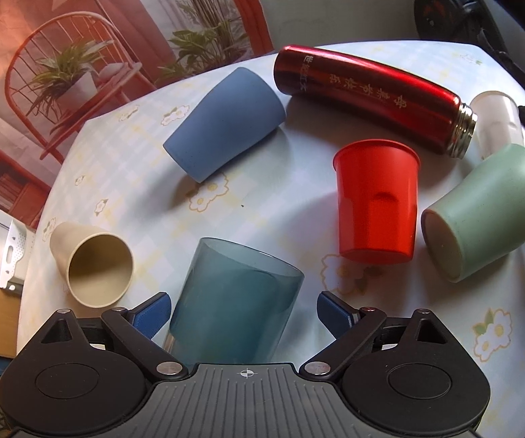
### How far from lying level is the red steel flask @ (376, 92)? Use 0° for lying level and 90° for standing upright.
3 deg

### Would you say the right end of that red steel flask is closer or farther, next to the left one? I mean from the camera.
closer

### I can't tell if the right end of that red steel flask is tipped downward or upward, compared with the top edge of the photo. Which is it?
down

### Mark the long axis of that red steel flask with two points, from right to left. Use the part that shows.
(469, 143) and (275, 60)

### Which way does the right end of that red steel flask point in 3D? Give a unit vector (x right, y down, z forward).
[0.74, 0.52, -0.42]

